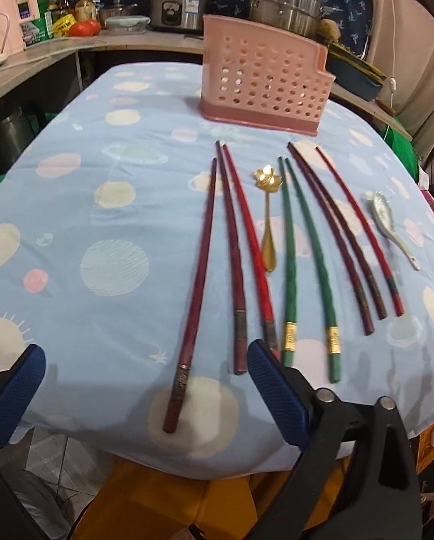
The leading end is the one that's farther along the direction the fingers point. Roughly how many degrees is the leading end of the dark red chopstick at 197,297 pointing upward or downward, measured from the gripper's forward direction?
upward by 45°
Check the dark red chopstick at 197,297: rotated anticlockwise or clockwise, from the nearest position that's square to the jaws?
clockwise
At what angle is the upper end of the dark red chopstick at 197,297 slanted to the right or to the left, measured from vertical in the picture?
to the right by 10°
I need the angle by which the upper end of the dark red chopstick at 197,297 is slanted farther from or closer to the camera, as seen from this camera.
farther from the camera by 36°
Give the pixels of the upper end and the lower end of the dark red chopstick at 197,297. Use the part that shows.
214,158 and 167,432
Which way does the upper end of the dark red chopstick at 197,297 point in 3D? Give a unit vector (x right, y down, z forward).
(0.10, -0.84, 0.53)
